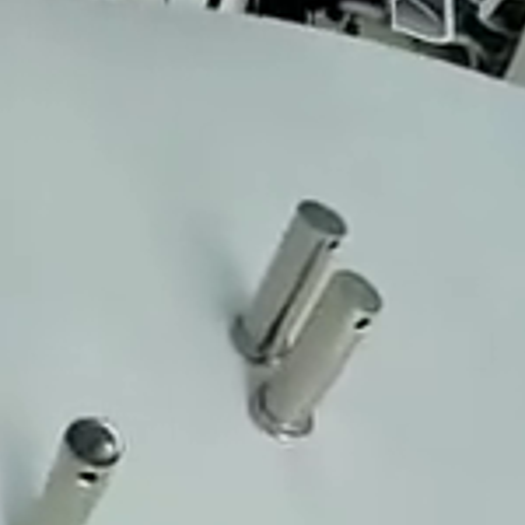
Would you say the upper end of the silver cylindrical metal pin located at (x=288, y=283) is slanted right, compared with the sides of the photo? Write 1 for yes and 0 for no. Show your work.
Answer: Ends: upper (x=327, y=207); lower (x=247, y=358)
Result: 1
